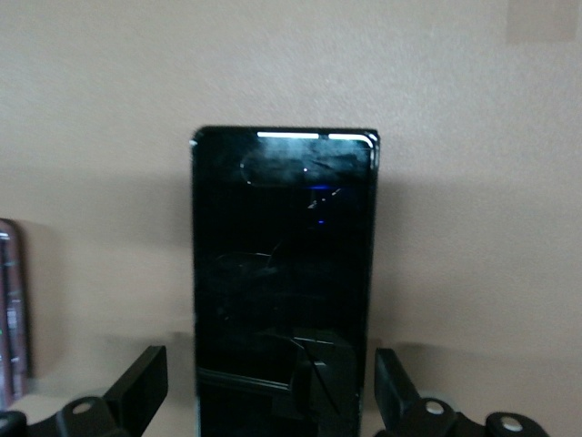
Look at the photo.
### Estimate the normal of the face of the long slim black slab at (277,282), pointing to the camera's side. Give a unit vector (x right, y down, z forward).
(-0.11, 0.17, -0.98)

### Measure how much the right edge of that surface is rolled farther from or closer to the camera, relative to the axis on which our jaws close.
Closer to the camera by 6°

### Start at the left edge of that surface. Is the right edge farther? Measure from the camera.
No

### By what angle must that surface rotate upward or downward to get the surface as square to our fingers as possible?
Turn it upward by 6°

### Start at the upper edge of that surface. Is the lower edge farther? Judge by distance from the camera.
Yes

